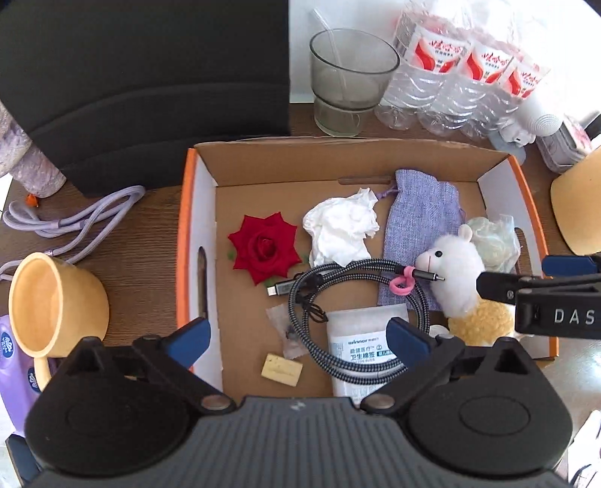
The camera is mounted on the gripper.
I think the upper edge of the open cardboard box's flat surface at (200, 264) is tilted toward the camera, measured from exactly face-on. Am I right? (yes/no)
No
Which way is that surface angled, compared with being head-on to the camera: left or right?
Right
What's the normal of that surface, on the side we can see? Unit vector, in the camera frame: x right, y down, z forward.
[1.00, -0.09, 0.00]
